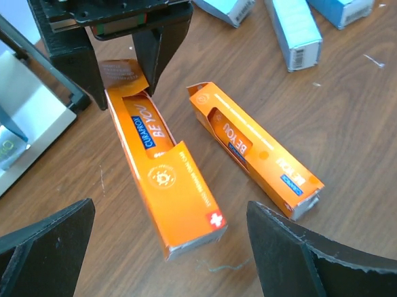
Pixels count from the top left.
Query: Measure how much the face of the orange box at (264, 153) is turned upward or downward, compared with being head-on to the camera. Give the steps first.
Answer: Normal (right, down, forward): x=-0.28, y=-0.42, z=-0.86
Result: Upward by 24°
